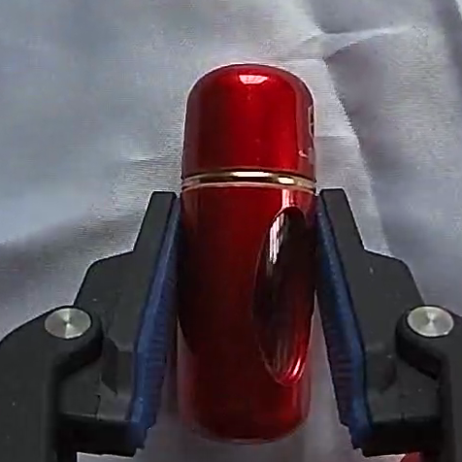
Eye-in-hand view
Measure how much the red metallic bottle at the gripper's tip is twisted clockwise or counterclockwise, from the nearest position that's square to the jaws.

2° CW

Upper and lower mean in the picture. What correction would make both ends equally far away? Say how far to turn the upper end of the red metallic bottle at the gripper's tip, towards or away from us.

turn it 1° towards us

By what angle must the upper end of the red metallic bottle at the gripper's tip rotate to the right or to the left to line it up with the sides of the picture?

turn it 1° left

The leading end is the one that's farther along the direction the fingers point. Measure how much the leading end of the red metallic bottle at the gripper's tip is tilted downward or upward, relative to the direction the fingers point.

55° up

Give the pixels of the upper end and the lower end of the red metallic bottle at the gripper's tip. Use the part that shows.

(251, 65) and (241, 440)

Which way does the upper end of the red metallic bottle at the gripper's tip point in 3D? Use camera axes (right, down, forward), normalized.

x=0.03, y=-1.00, z=0.05

